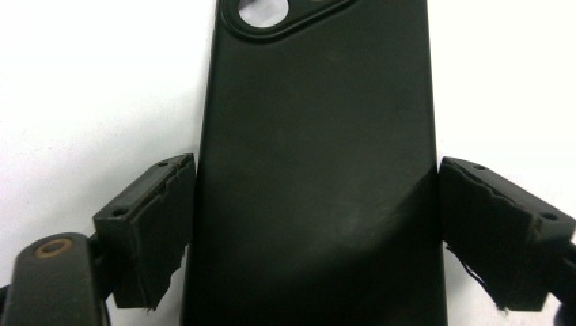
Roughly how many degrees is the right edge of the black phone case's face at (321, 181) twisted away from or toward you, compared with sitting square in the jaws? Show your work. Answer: Normal (right, down, forward): x=0.00, y=-0.14, z=-0.99
Line between the fingertips: x=1.00, y=0.00, z=0.00
Result: 0 degrees.
